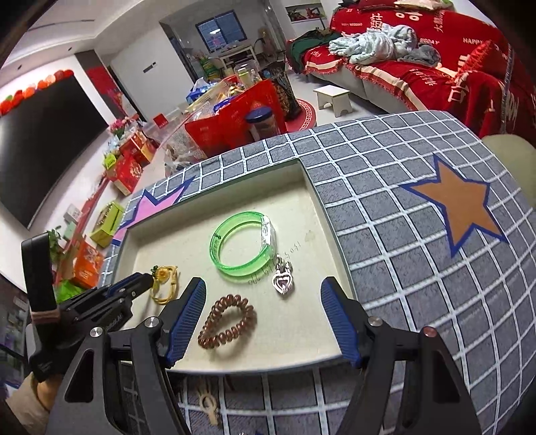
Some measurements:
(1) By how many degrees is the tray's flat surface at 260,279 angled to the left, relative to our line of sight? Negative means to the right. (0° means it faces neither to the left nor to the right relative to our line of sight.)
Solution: 21
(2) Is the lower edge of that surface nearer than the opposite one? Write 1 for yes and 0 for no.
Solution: 1
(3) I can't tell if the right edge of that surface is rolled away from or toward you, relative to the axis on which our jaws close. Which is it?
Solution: Toward.
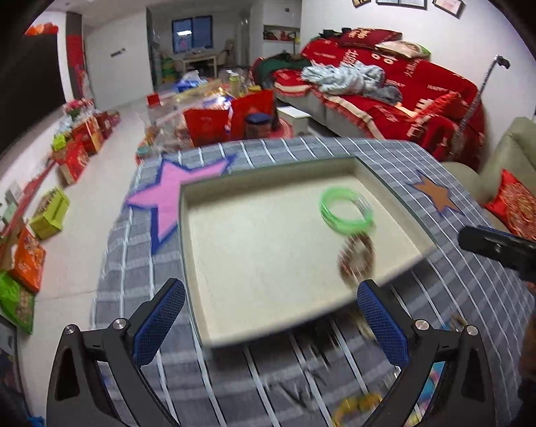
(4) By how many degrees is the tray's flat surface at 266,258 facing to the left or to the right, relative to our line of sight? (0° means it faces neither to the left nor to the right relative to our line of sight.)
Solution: Right by 1 degree.
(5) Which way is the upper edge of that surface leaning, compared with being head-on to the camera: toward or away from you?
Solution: Away.
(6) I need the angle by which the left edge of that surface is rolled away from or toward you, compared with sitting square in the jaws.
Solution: 0 degrees.
